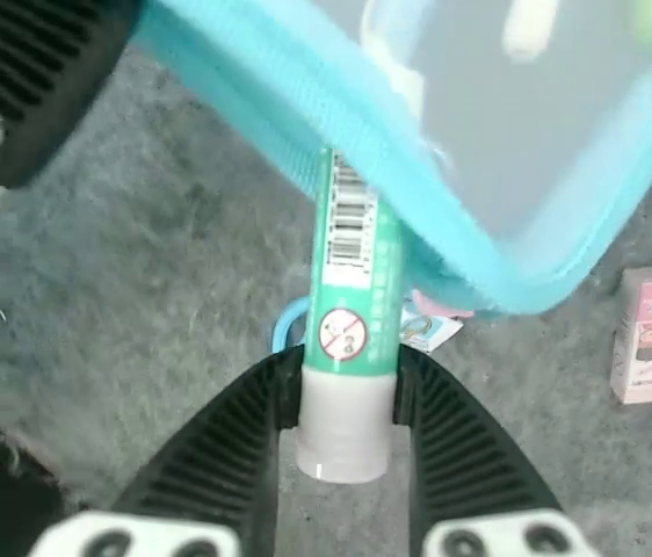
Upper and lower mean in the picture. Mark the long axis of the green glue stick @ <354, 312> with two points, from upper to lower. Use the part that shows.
<358, 150> and <348, 483>
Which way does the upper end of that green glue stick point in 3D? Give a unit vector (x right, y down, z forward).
[0.03, -1.00, 0.01]
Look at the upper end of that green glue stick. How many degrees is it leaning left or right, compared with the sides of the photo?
Right by 2°.
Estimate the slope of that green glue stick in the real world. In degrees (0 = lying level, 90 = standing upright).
21°.
